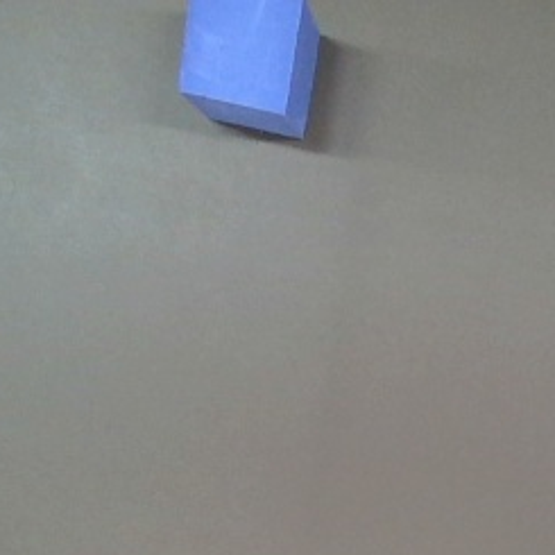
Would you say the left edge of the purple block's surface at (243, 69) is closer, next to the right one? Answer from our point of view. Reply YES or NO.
NO

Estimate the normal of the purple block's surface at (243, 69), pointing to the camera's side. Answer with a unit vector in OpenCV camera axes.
x=-0.16, y=-0.03, z=-0.99

